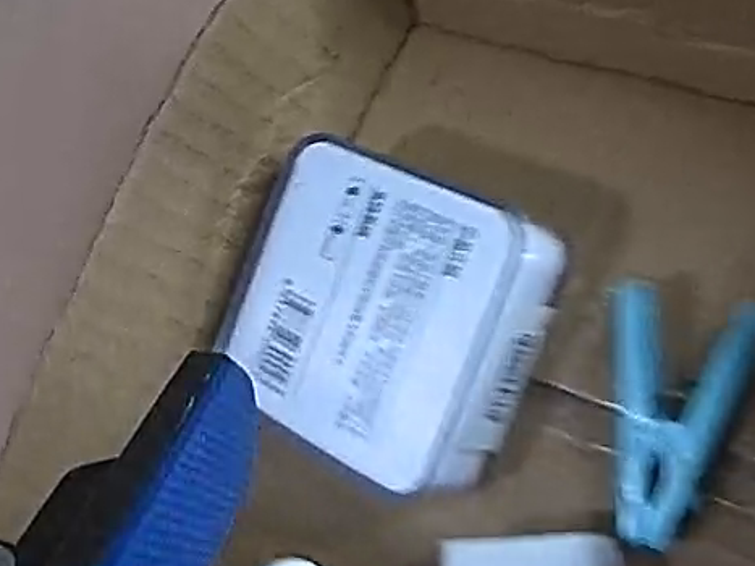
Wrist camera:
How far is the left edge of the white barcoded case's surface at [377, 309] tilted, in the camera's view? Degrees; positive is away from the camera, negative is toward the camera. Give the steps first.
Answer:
Normal (right, down, forward): [-0.56, -0.14, -0.82]
Result: 34
